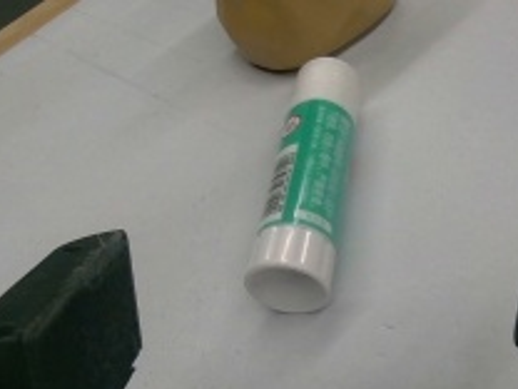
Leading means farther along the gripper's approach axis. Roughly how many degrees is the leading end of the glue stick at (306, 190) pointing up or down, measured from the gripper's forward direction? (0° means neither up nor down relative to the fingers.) 41 degrees up
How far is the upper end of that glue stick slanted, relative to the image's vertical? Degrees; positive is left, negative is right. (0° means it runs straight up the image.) -10
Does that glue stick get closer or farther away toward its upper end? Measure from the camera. Farther away
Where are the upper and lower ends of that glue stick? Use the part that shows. (330, 57) and (284, 312)
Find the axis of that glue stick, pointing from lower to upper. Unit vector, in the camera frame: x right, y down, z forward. (0.19, -0.73, 0.65)
